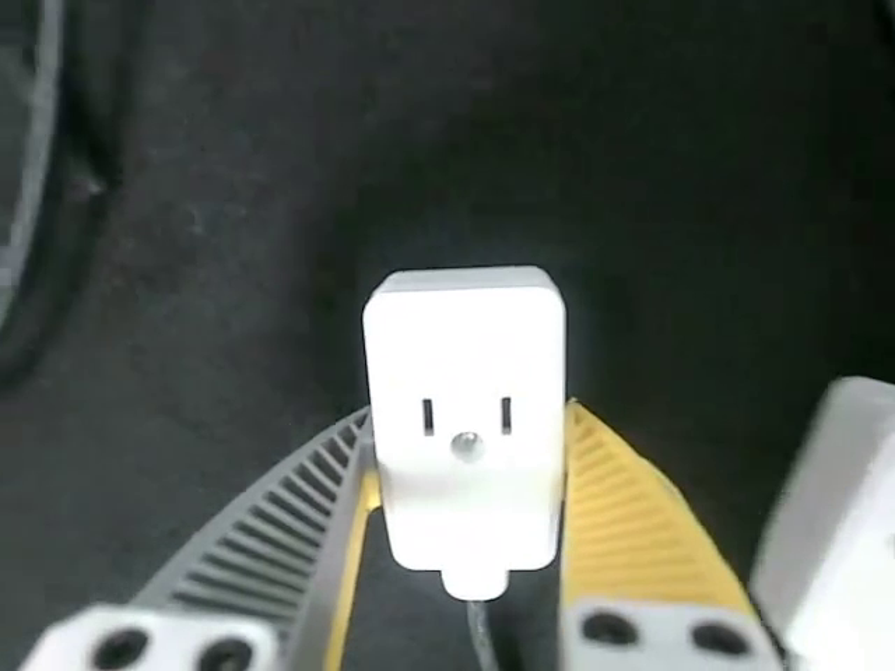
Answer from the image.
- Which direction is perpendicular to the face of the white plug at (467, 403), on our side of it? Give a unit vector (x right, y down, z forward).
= (-0.09, 0.25, -0.96)
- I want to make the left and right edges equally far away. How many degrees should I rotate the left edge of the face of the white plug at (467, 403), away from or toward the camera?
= turn it 4 degrees toward the camera
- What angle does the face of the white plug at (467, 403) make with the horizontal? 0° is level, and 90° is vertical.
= 3 degrees
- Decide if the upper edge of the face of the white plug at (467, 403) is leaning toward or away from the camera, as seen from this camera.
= toward
